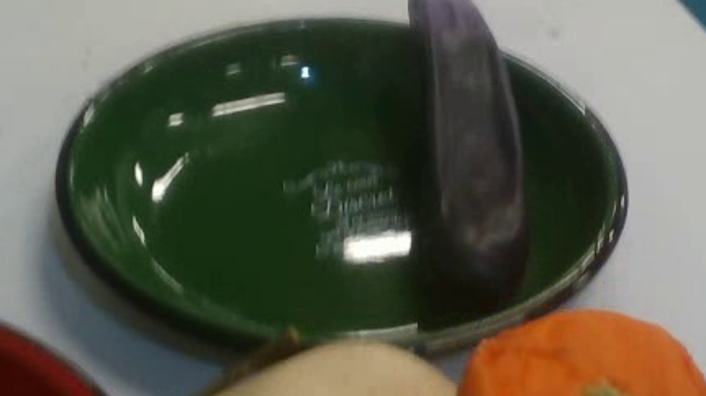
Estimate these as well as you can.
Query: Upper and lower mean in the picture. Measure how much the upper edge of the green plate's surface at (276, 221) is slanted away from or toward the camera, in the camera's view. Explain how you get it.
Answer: Normal (right, down, forward): x=0.04, y=-0.76, z=-0.65
Result: Away from the camera by 48°.
